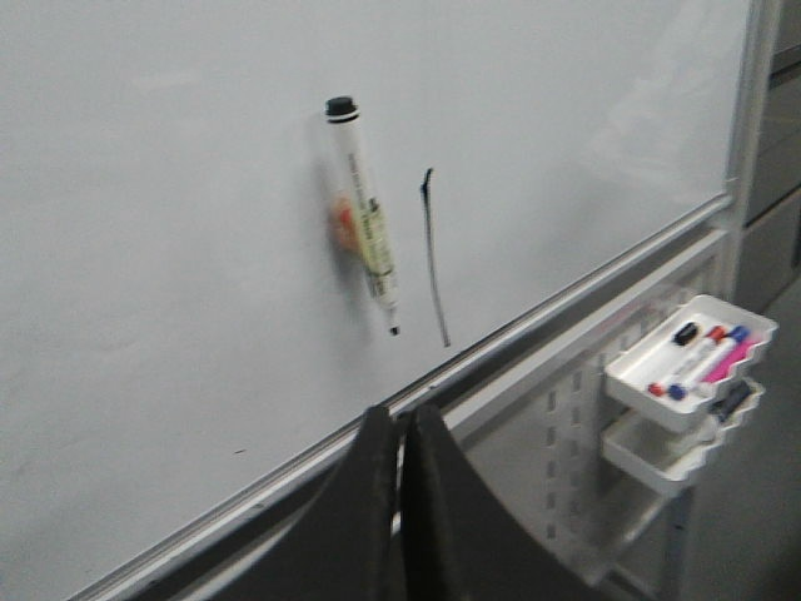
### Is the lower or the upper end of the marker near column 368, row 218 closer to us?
the upper end

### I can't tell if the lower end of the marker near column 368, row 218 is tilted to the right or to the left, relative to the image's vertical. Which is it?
to the right

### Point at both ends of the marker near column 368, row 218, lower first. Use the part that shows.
column 394, row 335 and column 340, row 96

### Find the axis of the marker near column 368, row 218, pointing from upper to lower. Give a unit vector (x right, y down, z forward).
(0.18, 0.83, 0.53)

